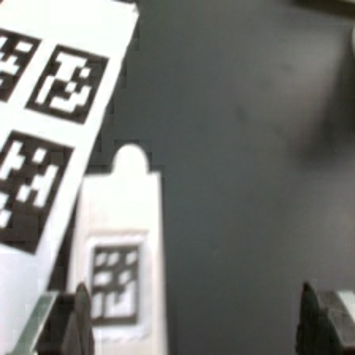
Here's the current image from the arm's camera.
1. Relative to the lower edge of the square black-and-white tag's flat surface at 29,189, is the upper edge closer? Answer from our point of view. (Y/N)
N
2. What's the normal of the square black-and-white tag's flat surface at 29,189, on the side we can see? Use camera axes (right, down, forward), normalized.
(0.00, -0.65, -0.76)
